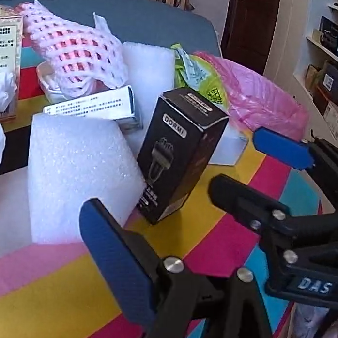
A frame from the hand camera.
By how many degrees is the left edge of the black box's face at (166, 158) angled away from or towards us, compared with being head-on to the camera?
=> 34° away
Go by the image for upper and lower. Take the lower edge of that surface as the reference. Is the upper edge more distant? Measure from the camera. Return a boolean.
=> False
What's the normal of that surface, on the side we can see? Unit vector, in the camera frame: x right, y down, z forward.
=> x=-0.53, y=0.32, z=-0.78
